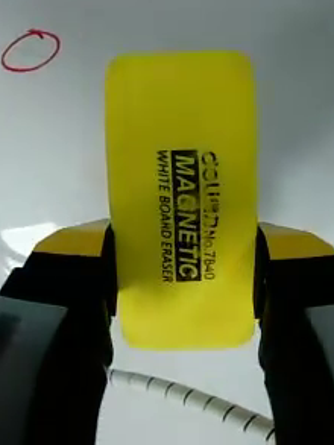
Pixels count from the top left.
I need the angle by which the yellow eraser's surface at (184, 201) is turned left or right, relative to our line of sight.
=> 0 degrees
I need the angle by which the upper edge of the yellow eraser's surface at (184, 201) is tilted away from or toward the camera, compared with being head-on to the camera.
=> 13 degrees toward
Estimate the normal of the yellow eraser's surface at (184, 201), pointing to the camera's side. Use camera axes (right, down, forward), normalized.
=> (-0.06, 0.29, -0.96)
